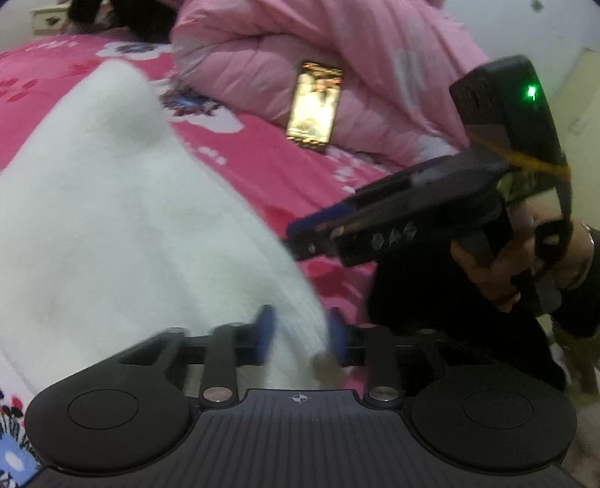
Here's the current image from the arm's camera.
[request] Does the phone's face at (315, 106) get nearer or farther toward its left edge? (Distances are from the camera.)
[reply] nearer
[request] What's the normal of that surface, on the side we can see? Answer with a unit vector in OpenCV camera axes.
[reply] x=0.11, y=0.36, z=-0.92
